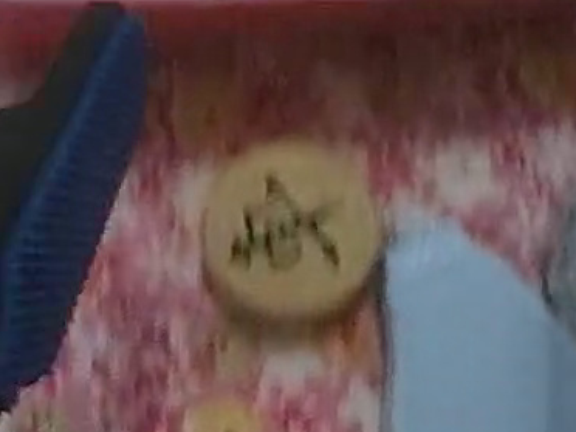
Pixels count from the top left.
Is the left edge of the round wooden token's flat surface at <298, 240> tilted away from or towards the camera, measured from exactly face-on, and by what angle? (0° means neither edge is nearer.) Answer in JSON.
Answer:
{"direction": "towards", "degrees": 2}
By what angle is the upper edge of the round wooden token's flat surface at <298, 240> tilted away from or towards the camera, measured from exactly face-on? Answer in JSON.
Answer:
{"direction": "away", "degrees": 5}
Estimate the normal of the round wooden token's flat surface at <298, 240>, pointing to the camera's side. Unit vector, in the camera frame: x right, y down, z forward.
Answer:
[0.03, -0.12, -0.99]
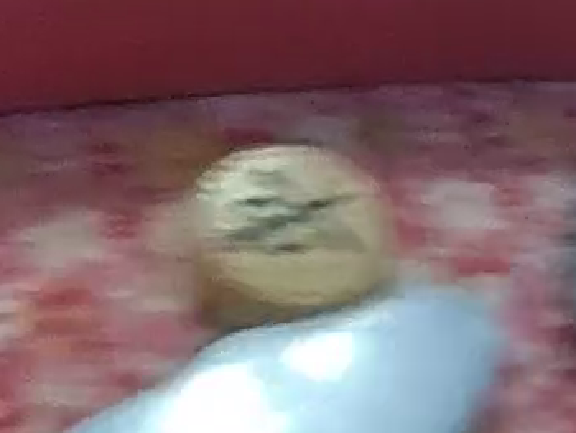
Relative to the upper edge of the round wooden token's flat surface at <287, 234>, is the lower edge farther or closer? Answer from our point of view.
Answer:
closer
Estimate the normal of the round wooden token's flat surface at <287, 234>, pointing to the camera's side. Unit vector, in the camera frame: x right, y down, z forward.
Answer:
[0.15, -0.58, -0.80]
